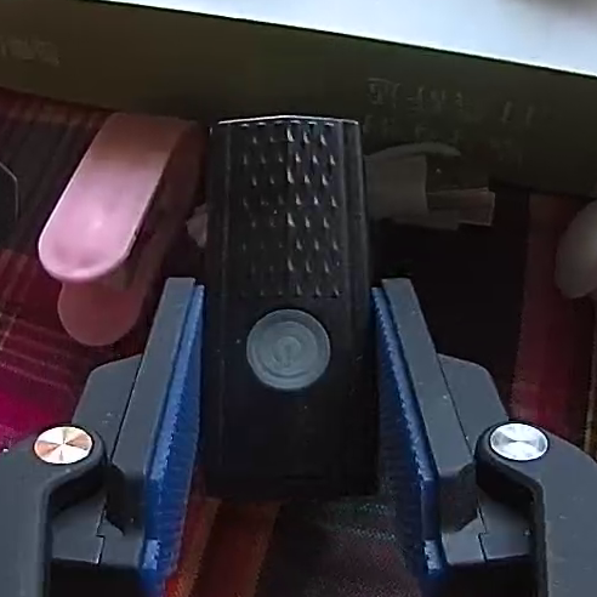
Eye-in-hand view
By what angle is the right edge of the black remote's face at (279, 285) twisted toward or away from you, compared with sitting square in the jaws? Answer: Toward me by 3°.
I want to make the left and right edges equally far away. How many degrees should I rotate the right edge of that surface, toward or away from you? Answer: Turn it away from me by 3°.
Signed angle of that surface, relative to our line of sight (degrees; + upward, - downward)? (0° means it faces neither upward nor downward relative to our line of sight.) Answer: 18
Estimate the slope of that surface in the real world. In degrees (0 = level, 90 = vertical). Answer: 11°.
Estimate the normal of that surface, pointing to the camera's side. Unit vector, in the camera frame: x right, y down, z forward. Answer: [-0.02, -0.29, -0.96]
